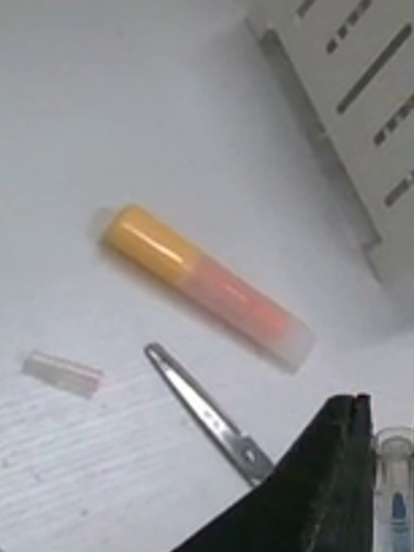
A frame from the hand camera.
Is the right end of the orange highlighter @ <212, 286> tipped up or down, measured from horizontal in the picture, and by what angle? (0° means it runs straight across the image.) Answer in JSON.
{"direction": "down", "degrees": 35}
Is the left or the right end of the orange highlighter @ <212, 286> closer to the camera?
Left
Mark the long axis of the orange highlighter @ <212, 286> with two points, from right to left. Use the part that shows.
<307, 353> and <114, 217>
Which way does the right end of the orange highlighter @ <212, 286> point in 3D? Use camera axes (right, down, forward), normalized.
x=0.80, y=0.58, z=0.14
